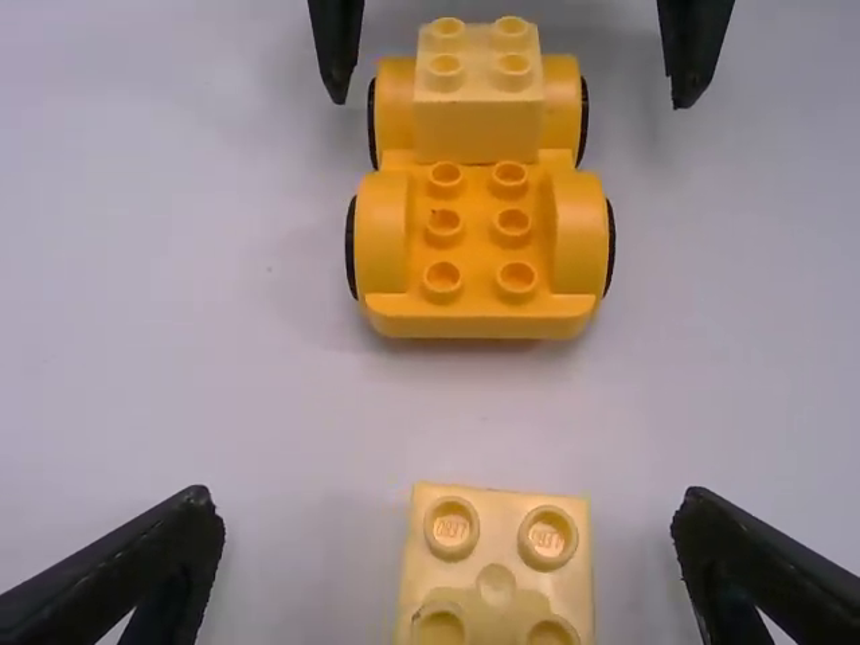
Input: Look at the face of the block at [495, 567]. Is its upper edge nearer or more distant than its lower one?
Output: more distant
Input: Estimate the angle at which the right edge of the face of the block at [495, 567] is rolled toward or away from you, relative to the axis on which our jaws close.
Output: 0 deg
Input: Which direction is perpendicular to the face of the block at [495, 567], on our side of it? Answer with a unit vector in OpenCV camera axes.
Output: (-0.03, -0.59, -0.81)
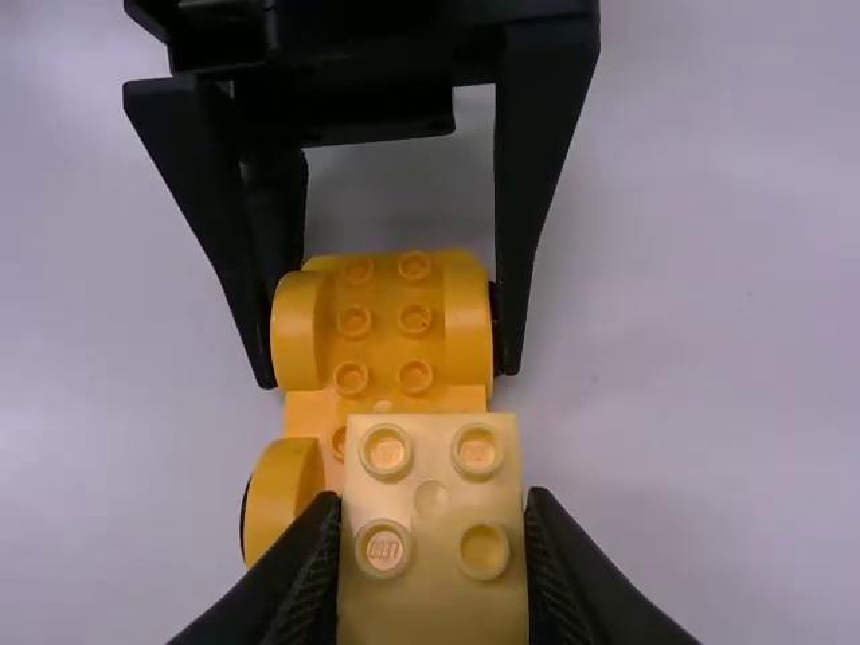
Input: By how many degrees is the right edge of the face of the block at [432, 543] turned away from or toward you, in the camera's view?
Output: 2 deg toward
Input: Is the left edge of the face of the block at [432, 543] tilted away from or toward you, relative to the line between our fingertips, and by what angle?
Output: 2 deg away
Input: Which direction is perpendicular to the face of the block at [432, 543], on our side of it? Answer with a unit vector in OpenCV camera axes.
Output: (-0.04, -0.41, -0.91)
